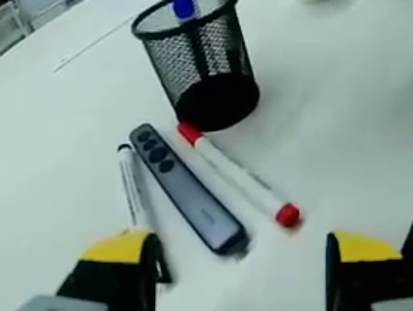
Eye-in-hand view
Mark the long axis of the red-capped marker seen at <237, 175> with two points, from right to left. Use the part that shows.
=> <297, 225> and <179, 123>
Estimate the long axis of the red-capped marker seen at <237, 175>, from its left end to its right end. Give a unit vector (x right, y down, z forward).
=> (0.54, 0.50, -0.68)
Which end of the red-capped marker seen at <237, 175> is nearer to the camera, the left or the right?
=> Right.
